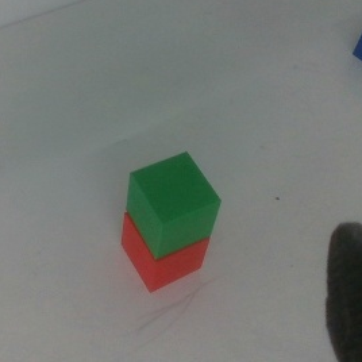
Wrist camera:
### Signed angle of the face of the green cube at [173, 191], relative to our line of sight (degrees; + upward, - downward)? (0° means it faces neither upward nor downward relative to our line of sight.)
37

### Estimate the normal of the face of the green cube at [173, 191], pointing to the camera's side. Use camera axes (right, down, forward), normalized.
x=0.09, y=-0.61, z=-0.79

